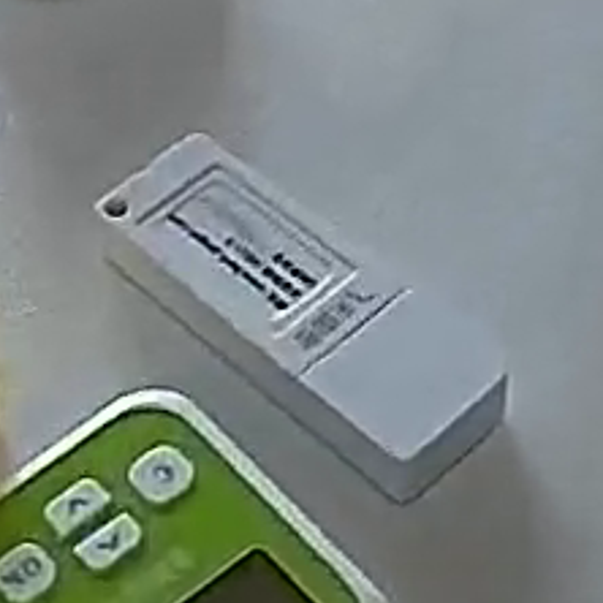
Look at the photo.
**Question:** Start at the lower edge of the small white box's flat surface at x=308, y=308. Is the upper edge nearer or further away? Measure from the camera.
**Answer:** further away

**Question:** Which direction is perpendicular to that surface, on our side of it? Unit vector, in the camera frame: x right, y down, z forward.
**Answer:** x=-0.06, y=-0.60, z=-0.79

